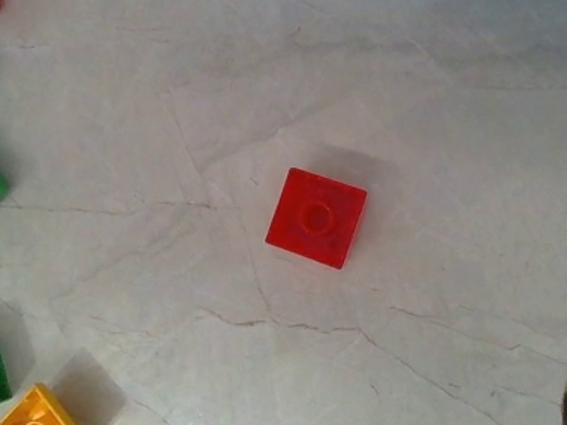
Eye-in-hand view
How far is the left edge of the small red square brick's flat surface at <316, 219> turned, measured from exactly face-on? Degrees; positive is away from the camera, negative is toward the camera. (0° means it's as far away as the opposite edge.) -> 7
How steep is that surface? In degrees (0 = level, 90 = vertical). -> 2°
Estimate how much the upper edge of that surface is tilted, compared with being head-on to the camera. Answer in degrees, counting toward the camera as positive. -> -5
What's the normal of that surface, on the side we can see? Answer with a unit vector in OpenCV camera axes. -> x=-0.18, y=-0.09, z=-0.98
